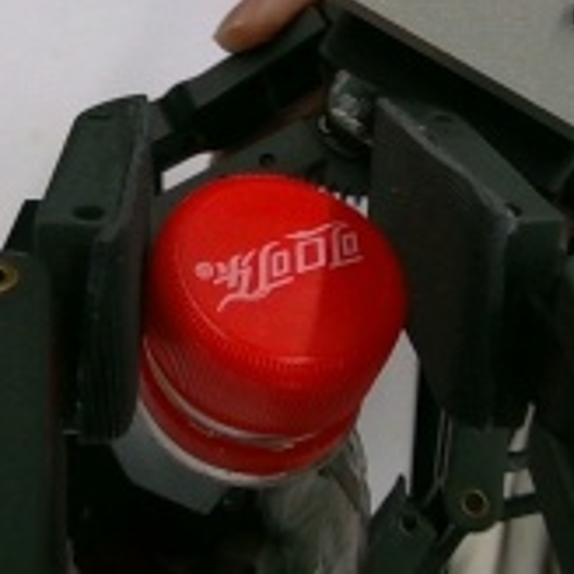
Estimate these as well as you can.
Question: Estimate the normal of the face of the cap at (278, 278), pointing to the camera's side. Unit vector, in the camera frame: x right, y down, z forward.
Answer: [0.21, -0.52, -0.83]

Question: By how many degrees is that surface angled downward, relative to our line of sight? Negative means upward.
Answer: -33

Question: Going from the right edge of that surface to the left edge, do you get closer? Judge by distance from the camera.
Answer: yes

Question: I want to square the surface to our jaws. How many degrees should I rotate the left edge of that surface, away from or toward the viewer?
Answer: turn it away from the viewer by 8 deg

